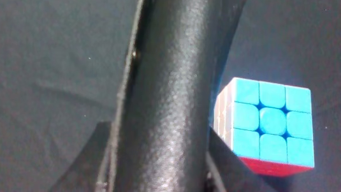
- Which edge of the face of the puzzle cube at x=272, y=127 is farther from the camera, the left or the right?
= Right.
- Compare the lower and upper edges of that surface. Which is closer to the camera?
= Lower.
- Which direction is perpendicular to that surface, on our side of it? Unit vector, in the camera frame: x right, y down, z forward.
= x=0.15, y=-0.26, z=-0.95
